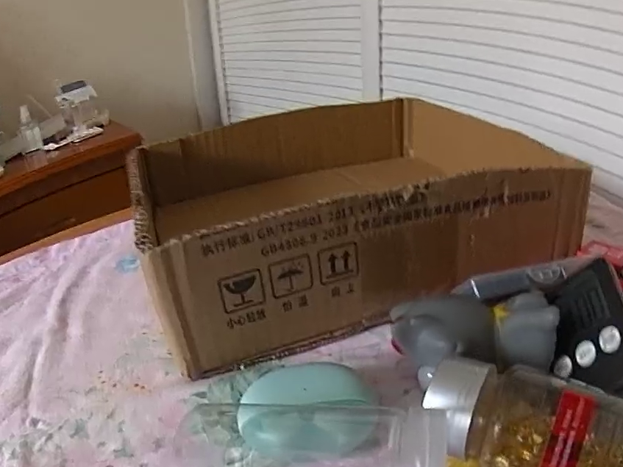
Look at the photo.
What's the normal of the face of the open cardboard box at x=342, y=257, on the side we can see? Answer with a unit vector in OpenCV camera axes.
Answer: (0.34, 0.36, -0.87)
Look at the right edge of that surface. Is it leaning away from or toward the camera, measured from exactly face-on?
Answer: Away
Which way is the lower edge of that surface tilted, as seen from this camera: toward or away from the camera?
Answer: Away
